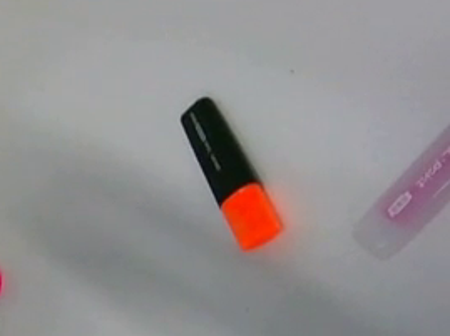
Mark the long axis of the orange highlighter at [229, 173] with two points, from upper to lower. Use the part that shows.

[192, 103] and [266, 243]

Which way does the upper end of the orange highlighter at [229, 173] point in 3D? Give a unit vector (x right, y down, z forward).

[-0.41, -0.78, 0.47]

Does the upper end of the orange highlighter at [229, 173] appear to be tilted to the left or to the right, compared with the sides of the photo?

Left.

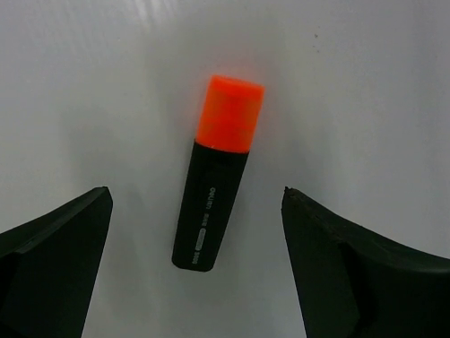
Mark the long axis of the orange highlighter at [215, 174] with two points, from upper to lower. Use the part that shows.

[239, 79] and [190, 270]

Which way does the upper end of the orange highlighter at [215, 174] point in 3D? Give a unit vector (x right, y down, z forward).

[0.24, -0.90, -0.36]

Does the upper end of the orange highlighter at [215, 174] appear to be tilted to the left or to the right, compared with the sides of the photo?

Right.

